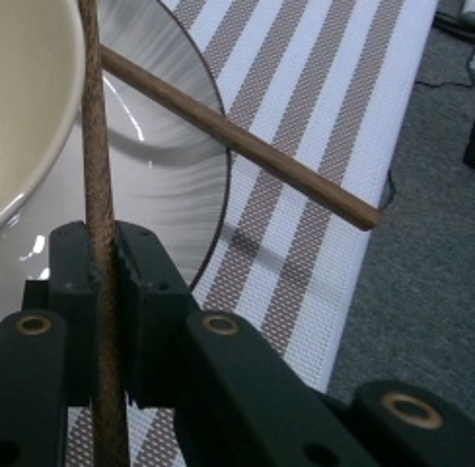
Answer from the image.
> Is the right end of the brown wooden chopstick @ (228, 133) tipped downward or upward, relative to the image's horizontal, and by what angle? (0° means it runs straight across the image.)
downward by 31 degrees
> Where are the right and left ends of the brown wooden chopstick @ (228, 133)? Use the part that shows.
(377, 224) and (97, 53)
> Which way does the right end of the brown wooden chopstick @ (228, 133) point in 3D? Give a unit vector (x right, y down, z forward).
[0.80, 0.55, 0.22]
